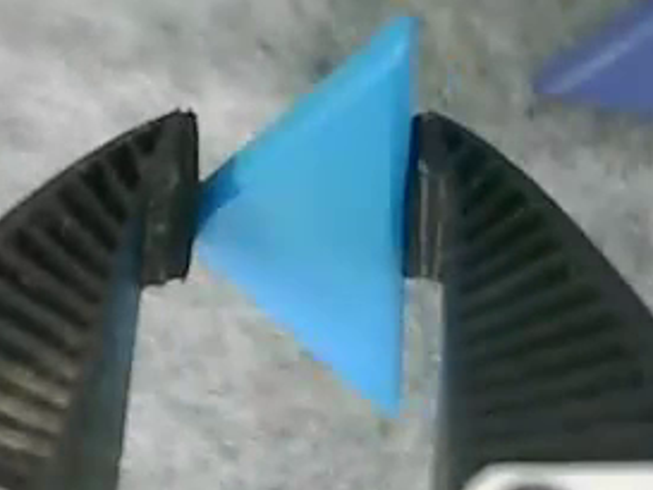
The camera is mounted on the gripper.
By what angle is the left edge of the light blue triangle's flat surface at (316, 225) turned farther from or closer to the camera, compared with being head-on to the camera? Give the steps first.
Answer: Normal (right, down, forward): x=-0.03, y=0.54, z=-0.84
Result: Farther from the camera by 3°.
